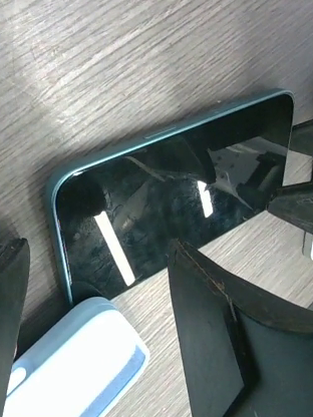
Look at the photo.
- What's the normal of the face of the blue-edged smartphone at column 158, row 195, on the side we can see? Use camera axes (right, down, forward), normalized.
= x=0.64, y=0.37, z=-0.67
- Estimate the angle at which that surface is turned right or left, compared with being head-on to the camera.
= 43 degrees right
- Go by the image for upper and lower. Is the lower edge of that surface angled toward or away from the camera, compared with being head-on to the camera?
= away
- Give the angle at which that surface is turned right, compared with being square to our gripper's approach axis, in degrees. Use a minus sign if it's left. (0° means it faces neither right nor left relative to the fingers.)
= 35
